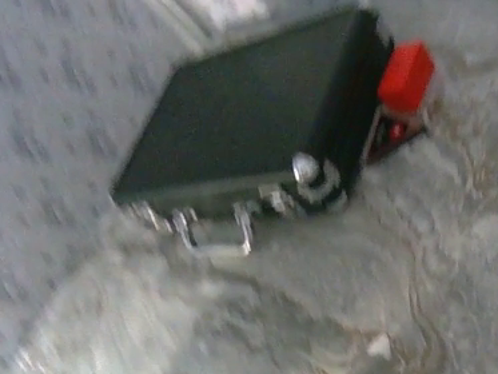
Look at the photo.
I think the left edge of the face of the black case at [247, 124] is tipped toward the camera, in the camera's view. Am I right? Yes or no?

No

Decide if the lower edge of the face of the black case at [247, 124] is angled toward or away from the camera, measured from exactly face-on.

Toward the camera

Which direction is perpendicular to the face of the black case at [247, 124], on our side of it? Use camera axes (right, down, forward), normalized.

x=-0.67, y=-0.55, z=-0.51

